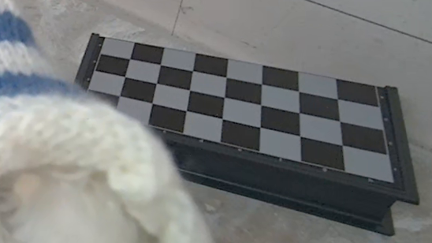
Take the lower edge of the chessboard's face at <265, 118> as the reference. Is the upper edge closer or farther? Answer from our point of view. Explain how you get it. Normal (right, down, forward): (0.25, -0.71, -0.66)
Result: farther
